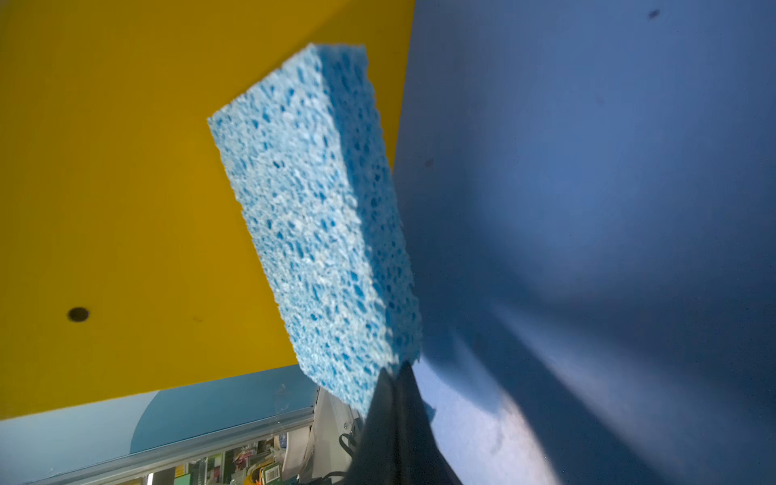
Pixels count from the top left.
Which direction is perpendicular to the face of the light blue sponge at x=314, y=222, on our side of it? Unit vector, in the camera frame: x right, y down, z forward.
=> [-0.61, 0.38, -0.70]
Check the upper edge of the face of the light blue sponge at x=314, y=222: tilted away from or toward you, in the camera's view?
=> toward
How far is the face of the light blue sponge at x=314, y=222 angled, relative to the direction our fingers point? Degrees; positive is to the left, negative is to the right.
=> 38
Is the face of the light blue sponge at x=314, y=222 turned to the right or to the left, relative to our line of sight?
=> left
